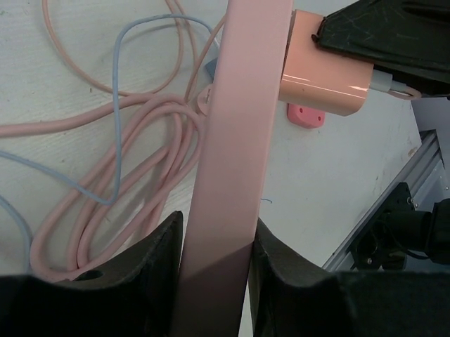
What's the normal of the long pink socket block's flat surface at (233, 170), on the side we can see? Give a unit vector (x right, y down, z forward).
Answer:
(0.05, -0.06, -1.00)
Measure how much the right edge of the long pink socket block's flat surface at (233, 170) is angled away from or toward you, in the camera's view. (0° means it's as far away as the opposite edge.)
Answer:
away by 5°
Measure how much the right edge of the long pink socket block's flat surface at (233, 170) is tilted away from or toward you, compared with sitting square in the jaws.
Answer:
away by 3°
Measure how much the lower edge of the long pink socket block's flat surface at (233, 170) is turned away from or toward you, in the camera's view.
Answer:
toward by 3°
